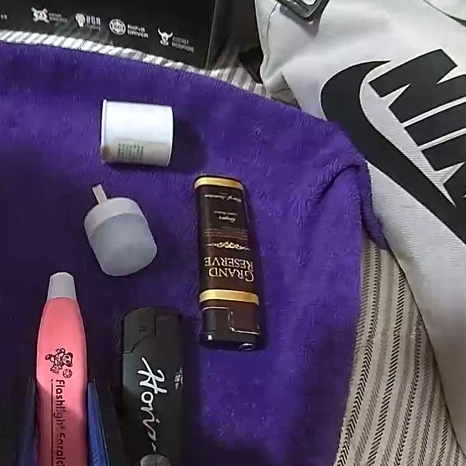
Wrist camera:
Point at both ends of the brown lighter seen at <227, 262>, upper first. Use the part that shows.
<220, 173> and <229, 351>
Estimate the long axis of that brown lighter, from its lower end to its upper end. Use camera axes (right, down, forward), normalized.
x=-0.06, y=-0.81, z=0.58
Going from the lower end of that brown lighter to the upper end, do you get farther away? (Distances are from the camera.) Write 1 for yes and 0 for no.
1
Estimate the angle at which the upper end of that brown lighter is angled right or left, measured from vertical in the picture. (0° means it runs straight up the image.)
3 degrees left
